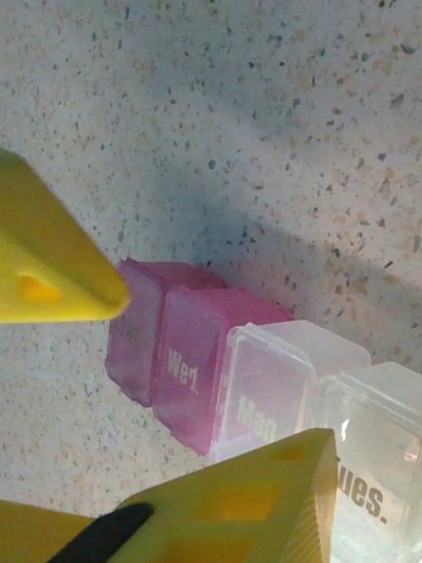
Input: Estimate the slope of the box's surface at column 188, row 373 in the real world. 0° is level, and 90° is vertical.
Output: 1°
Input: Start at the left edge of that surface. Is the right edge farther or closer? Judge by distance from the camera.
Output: Closer
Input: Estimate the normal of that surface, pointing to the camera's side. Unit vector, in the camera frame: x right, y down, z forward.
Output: [-0.82, 0.03, -0.57]
